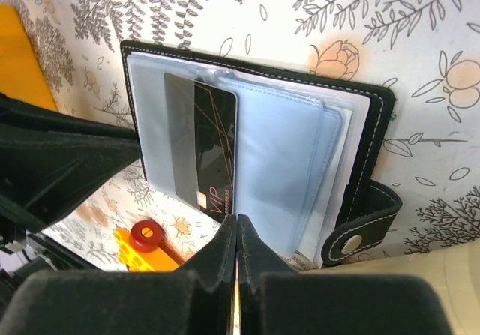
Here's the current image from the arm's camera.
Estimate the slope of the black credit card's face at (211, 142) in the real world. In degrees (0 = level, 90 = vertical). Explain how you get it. Normal (right, down, forward): [-0.61, 0.39, -0.69]
Up: [-0.55, 0.42, -0.72]
Result: 5 degrees
